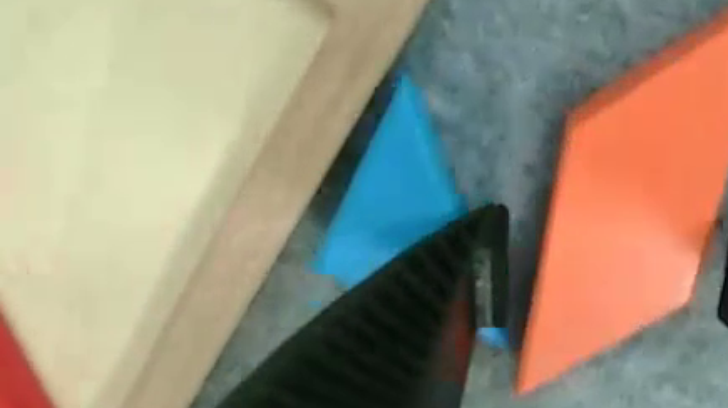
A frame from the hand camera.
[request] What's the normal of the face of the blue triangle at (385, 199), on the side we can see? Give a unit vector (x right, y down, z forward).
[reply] (-0.22, 0.43, -0.87)
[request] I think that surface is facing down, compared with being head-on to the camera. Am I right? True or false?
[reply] True.
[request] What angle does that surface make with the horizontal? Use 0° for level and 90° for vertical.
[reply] 0 degrees.
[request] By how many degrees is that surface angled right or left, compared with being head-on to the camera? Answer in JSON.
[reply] {"direction": "left", "degrees": 12}
